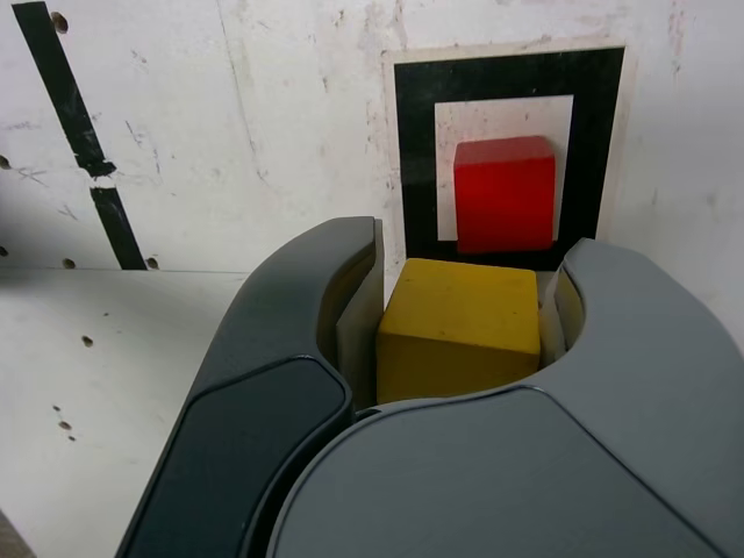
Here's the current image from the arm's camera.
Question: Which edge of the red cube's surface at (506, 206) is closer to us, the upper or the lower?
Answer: upper

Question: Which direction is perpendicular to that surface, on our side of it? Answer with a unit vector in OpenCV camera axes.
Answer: [-0.18, 0.54, -0.82]

